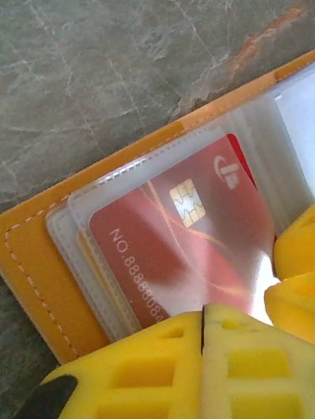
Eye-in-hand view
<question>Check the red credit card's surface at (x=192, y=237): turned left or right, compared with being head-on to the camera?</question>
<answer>Right</answer>
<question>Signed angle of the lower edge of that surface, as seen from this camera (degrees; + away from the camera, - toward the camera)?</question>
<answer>-1</answer>
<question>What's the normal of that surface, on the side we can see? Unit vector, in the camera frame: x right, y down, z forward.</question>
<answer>x=0.53, y=-0.08, z=-0.84</answer>
